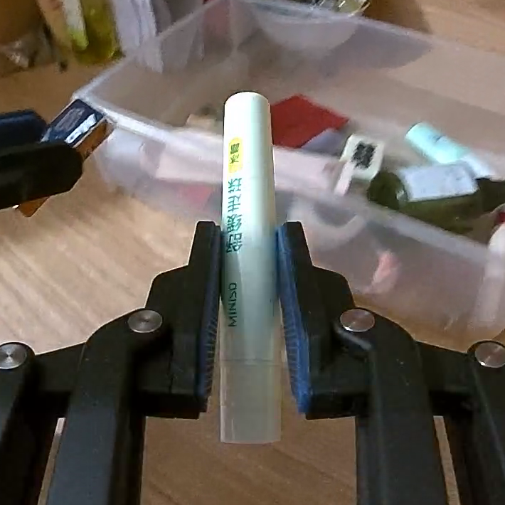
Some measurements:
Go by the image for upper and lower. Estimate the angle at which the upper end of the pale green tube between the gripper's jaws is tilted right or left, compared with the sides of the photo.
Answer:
1 degree left.
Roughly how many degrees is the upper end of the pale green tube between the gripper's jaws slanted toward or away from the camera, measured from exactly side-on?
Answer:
18 degrees away.
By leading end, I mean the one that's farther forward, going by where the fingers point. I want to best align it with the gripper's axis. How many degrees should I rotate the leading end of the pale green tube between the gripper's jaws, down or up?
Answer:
Turn it 42 degrees down.
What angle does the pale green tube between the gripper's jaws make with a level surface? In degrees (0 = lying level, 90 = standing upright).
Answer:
17 degrees.
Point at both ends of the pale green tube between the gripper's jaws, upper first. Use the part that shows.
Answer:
(246, 92) and (252, 444)
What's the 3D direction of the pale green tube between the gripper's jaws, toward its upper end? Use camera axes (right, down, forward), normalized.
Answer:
(-0.02, -0.95, 0.30)
